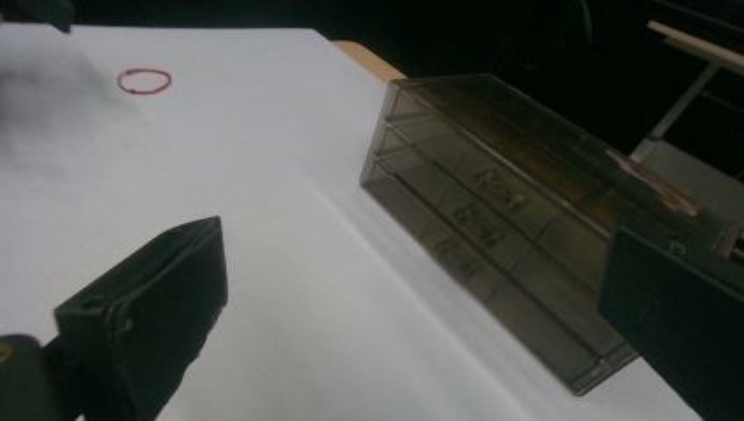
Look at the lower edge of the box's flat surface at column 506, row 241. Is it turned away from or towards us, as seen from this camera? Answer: away
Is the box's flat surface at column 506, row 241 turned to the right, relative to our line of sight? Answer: no
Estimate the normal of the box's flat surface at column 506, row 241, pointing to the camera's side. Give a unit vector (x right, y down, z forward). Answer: (-0.72, 0.25, -0.65)
